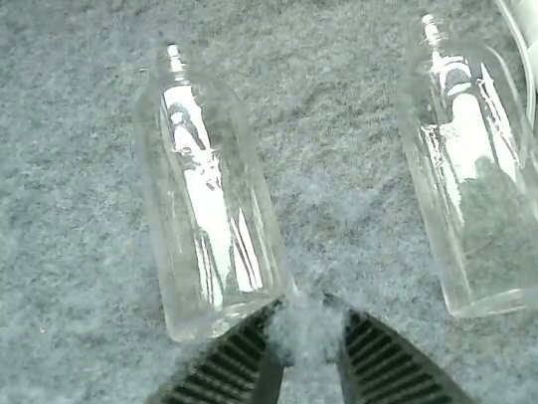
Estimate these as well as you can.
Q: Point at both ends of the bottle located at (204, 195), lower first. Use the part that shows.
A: (226, 334) and (180, 44)
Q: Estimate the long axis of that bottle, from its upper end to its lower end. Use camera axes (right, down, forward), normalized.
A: (0.19, 0.84, -0.51)
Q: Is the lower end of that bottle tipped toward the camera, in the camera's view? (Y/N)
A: Y
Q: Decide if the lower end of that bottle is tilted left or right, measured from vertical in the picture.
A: Right
